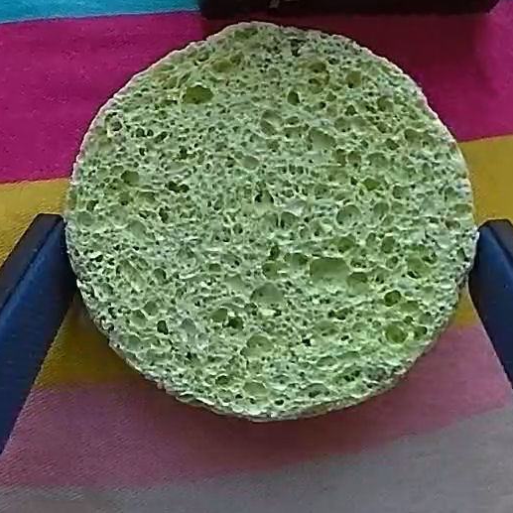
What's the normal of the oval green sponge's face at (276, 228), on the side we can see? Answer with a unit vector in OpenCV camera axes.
[0.03, -0.17, -0.99]
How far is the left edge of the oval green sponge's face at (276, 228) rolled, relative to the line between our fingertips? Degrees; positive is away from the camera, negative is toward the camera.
-2
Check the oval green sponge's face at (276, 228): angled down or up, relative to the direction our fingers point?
up
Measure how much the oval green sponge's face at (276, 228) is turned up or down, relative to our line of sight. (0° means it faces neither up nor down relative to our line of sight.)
up by 12 degrees
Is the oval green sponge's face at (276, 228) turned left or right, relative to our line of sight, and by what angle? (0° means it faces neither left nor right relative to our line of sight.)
right by 3 degrees
